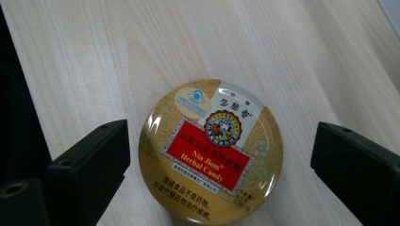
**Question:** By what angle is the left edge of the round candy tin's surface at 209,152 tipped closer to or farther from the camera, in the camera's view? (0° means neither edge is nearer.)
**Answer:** Closer by 4°.

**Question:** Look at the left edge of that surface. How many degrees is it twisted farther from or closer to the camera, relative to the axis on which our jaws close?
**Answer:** Closer by 1°.

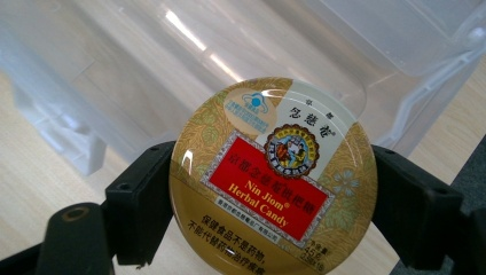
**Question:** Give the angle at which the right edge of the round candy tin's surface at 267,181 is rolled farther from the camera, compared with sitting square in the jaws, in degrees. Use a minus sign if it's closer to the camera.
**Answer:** -2

